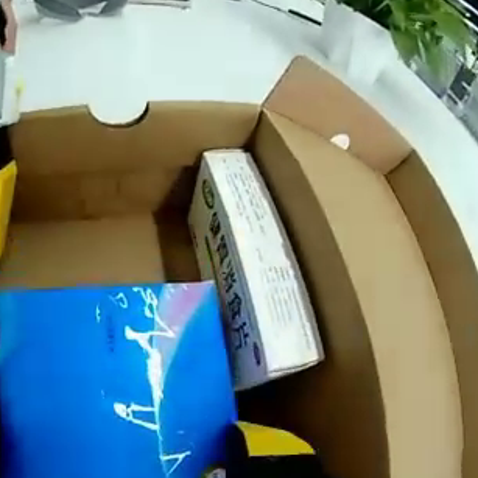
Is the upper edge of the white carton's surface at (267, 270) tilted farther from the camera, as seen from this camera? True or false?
True.
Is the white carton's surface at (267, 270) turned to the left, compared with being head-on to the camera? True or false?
False.
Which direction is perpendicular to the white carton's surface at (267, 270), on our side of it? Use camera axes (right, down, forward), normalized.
x=0.27, y=-0.55, z=-0.79
